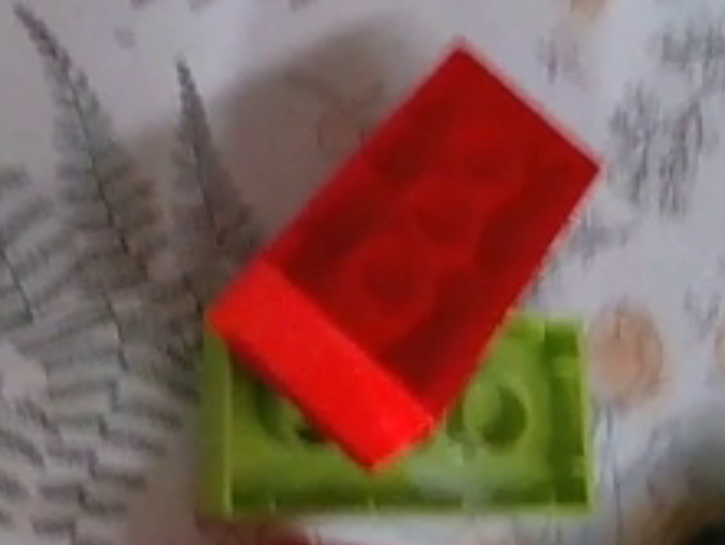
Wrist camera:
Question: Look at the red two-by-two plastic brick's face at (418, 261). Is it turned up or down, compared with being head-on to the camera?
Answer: up

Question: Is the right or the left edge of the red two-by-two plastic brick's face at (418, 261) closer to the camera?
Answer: left

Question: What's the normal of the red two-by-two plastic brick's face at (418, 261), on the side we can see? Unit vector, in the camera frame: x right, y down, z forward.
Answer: x=0.54, y=-0.41, z=-0.73

